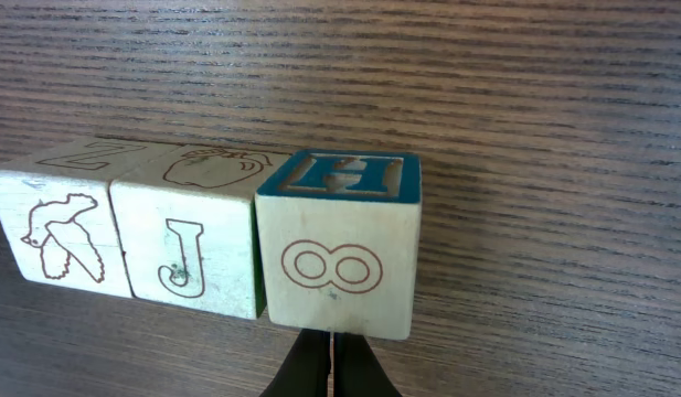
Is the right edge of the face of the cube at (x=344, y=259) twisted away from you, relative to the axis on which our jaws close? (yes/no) no
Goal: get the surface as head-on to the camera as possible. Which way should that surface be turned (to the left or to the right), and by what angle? turn it 8° right
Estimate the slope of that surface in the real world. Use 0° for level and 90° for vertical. 3°
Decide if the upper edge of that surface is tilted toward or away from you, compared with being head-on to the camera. toward
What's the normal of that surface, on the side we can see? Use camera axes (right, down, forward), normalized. x=-0.12, y=0.41, z=-0.90
